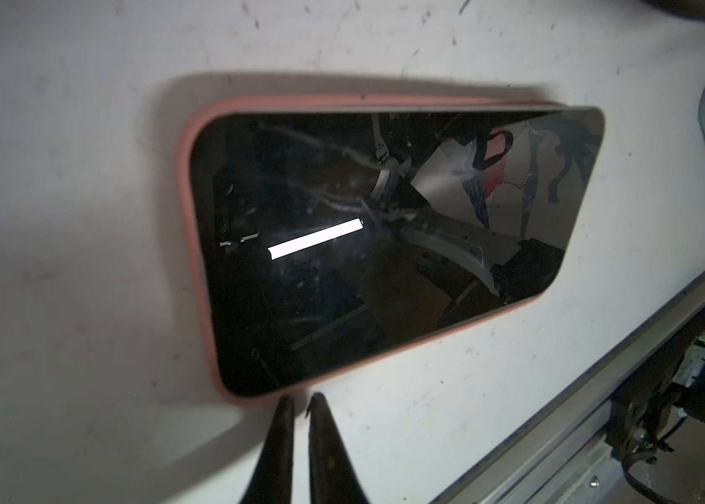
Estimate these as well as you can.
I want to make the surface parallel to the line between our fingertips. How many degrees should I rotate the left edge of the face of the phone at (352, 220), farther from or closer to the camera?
Turn it 21 degrees farther from the camera.
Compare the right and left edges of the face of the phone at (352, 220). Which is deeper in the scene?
Right.
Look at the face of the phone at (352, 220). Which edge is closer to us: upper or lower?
Upper.
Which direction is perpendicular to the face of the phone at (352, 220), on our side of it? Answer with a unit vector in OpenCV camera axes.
(0.52, 0.34, -0.78)
